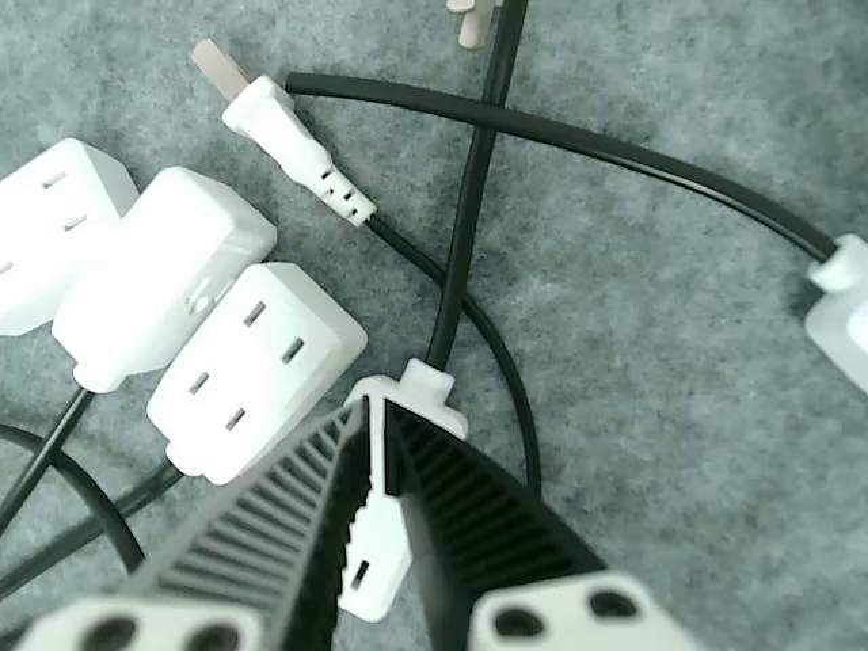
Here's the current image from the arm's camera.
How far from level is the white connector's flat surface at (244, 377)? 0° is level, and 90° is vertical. 6°
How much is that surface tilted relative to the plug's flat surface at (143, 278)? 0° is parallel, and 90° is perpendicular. 11°
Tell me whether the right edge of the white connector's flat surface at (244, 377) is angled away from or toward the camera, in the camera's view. toward the camera
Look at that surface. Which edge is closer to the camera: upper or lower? the upper edge
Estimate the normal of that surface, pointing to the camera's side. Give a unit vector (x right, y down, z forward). [-0.16, 0.08, -0.98]
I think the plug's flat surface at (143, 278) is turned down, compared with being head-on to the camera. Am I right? yes
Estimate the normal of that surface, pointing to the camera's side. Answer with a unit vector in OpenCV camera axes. [-0.05, 0.25, -0.97]
